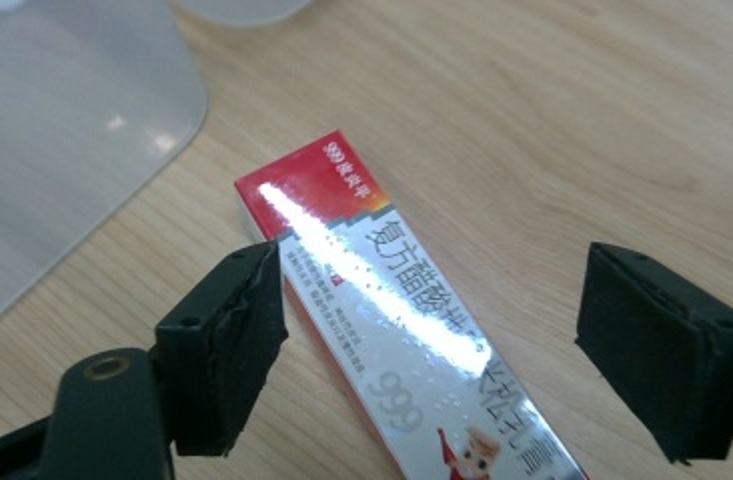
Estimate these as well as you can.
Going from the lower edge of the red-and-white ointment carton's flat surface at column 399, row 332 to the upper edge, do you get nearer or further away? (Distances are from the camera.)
further away

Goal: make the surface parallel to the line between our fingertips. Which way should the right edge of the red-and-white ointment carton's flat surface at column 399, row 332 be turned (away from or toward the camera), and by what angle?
turn it toward the camera by 3 degrees

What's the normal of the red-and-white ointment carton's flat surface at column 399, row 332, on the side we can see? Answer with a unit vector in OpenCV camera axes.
[-0.01, -0.35, -0.94]

